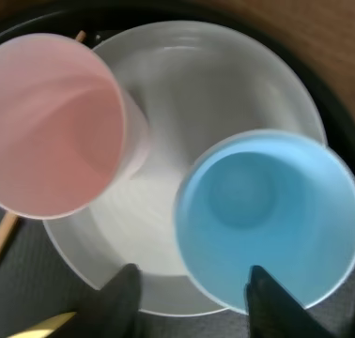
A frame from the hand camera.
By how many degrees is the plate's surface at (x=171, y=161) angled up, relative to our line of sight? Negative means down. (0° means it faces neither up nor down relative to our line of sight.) -2
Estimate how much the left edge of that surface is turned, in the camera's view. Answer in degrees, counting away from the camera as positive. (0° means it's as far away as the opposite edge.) 8
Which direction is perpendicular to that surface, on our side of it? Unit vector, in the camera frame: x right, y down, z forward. x=-0.12, y=0.05, z=-0.99
